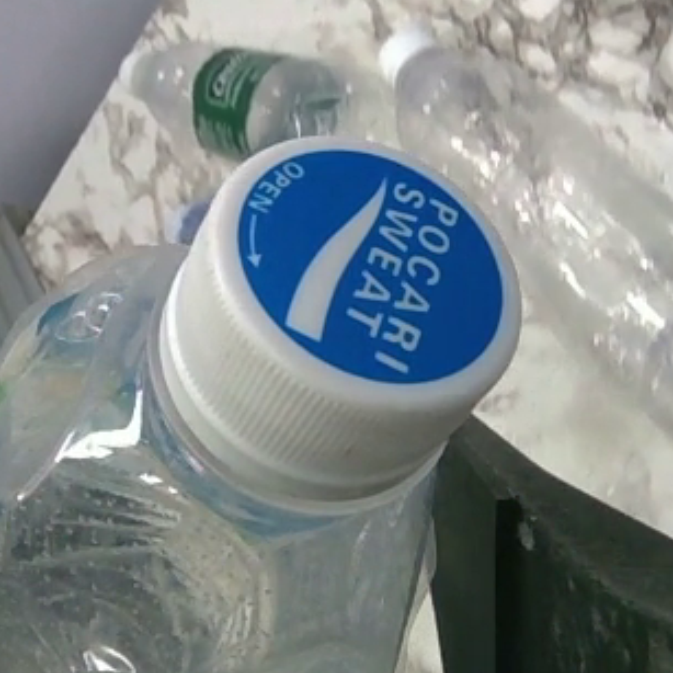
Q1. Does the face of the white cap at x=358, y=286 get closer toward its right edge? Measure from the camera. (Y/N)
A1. N

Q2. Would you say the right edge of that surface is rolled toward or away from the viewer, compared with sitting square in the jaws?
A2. away from the viewer

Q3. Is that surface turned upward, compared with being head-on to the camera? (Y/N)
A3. Y

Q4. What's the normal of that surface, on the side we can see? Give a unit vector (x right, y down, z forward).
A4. [0.35, -0.45, -0.82]

